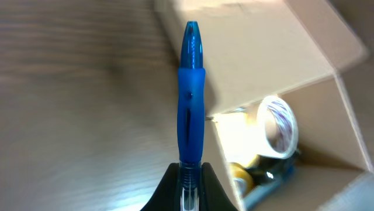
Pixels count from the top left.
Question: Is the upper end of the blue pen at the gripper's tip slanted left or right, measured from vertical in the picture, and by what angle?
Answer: 0 degrees.

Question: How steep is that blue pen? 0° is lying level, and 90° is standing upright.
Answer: 16 degrees.

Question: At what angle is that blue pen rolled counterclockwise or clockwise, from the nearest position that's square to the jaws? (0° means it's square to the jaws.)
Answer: 0 degrees.

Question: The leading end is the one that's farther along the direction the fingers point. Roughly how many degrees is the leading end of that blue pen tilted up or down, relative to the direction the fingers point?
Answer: 74 degrees up.

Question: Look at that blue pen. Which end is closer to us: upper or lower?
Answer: Upper.

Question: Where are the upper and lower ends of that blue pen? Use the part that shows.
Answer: (192, 21) and (190, 210)

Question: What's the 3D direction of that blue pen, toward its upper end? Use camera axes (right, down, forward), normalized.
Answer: [0.00, -0.99, -0.17]

